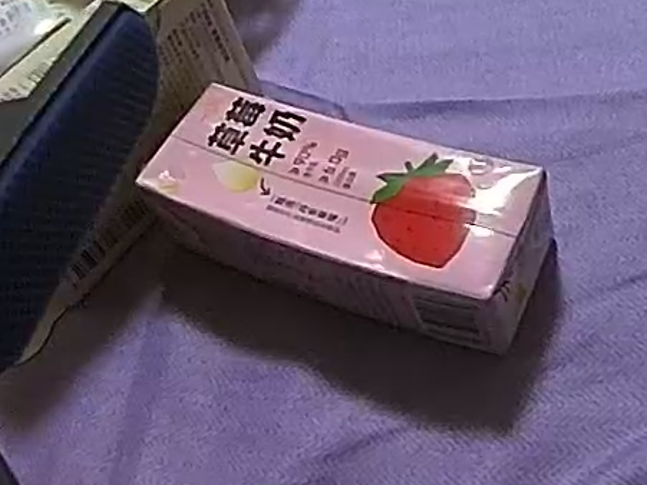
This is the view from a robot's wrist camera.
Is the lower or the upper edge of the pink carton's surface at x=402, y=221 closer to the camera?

lower

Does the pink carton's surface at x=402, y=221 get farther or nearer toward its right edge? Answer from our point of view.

nearer

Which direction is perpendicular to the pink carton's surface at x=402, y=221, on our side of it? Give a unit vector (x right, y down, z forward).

x=-0.30, y=-0.50, z=-0.81

